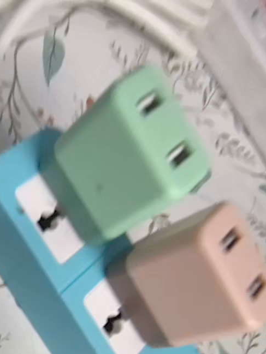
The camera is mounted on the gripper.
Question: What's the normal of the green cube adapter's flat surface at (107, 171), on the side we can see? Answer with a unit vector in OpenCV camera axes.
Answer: (-0.48, 0.38, -0.79)

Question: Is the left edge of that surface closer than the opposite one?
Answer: no

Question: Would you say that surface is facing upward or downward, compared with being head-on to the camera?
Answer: down

